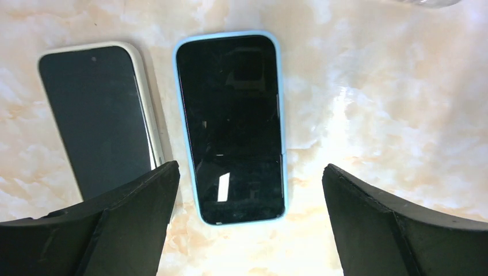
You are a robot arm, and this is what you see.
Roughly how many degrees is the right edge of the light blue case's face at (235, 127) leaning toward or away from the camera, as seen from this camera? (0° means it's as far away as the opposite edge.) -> 3° toward.
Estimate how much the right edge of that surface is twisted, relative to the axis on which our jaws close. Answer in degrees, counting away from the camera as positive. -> 0
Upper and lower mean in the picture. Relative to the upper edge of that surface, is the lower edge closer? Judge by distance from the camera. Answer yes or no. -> No.
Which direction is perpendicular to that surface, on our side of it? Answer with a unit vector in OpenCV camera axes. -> x=-0.02, y=0.29, z=-0.96
